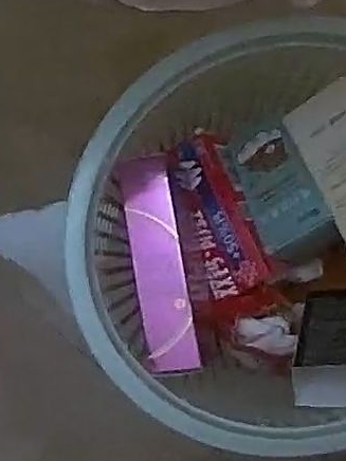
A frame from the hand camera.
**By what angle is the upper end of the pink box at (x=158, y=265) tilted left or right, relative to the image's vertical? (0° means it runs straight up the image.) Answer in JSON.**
{"direction": "left", "degrees": 10}

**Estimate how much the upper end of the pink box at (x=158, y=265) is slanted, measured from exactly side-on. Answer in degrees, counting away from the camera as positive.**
4

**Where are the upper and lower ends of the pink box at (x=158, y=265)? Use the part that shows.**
(x=139, y=156) and (x=178, y=373)

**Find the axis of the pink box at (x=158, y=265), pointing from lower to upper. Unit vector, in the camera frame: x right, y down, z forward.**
x=-0.17, y=-0.98, z=0.12

